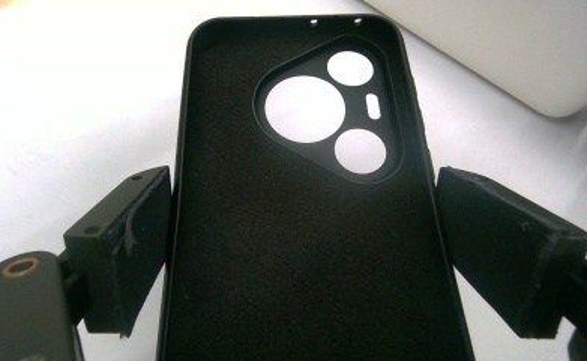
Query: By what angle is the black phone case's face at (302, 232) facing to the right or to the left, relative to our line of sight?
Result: right by 5°
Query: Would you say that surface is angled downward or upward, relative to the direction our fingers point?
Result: up
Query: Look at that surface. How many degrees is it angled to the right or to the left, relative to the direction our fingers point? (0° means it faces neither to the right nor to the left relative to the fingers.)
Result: left by 1°
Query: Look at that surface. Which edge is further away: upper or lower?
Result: upper
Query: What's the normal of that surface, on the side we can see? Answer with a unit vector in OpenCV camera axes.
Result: (0.05, -0.38, -0.92)
